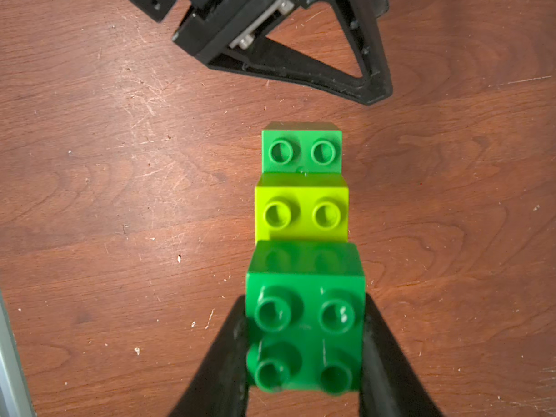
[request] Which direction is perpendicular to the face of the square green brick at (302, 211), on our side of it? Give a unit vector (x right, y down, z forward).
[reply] [-0.13, 0.31, -0.94]
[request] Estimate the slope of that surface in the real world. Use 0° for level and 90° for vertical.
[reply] 4 degrees
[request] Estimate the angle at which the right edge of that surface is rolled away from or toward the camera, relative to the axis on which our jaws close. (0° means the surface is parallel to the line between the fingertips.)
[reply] toward the camera by 2 degrees
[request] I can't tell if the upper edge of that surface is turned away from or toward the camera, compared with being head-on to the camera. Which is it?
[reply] toward the camera
